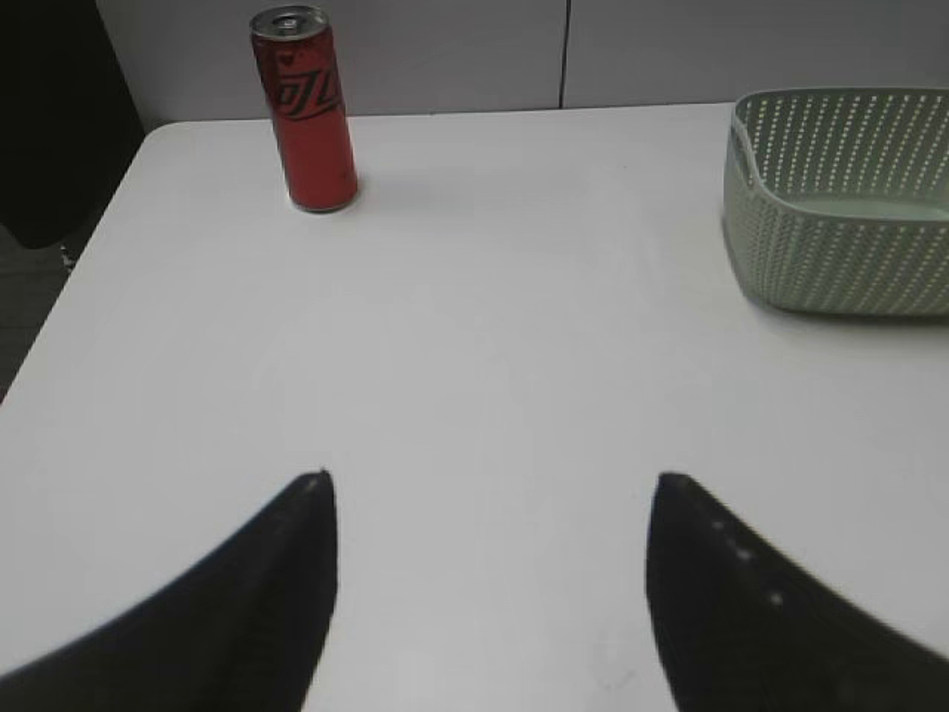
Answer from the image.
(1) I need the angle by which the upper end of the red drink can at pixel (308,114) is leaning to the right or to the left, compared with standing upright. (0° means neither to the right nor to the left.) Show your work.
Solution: Ends: upper (285,6); lower (328,212)
Axis, lower to upper (right, down, forward): x=-0.01, y=-0.64, z=-0.76
Up: x=-0.01, y=-0.67, z=-0.74
Result: 0°
